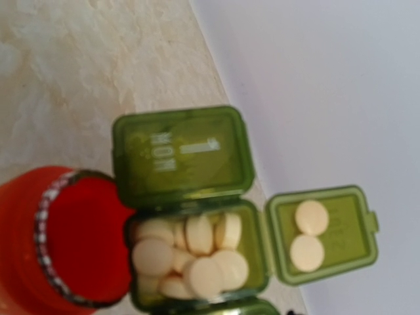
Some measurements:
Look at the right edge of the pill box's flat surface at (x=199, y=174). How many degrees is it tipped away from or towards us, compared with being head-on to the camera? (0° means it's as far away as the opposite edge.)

6° away

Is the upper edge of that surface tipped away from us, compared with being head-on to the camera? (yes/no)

yes

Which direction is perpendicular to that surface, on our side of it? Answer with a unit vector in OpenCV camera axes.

x=0.13, y=-0.24, z=-0.96

